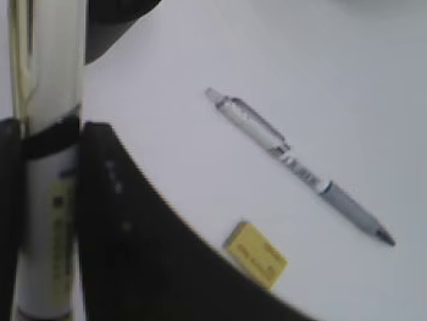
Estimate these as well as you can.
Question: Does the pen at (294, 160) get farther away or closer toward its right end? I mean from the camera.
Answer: farther away

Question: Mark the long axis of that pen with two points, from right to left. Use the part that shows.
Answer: (392, 247) and (209, 86)

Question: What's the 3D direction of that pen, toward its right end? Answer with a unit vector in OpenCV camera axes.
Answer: (0.72, 0.64, 0.26)

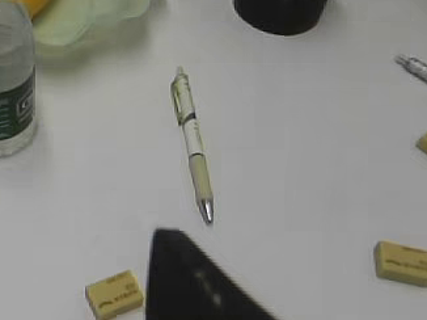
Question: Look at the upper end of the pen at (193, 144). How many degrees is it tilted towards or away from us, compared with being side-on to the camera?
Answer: away by 37°

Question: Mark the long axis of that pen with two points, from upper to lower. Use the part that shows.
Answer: (175, 68) and (211, 223)

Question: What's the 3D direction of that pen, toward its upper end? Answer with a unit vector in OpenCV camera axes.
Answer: (-0.18, -0.80, 0.57)

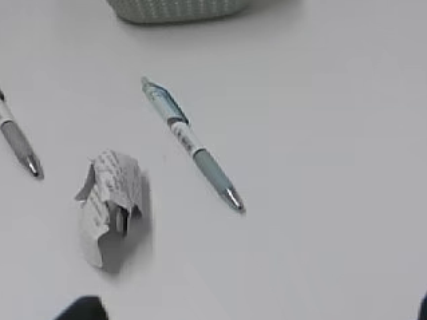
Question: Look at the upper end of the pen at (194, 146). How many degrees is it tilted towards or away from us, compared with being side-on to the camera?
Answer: away by 43°

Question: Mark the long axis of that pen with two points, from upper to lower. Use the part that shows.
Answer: (144, 76) and (241, 212)

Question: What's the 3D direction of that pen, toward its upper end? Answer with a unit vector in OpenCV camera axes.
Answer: (-0.45, -0.62, 0.65)

